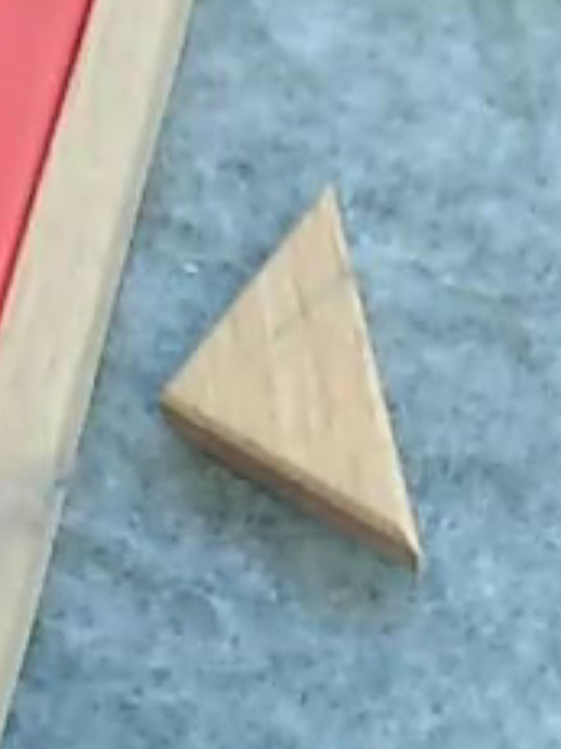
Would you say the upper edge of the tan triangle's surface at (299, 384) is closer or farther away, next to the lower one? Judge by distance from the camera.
farther away
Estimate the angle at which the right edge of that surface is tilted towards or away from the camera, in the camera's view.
towards the camera by 1 degree
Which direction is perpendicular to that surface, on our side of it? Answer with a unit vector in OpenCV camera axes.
(-0.02, -0.48, -0.88)
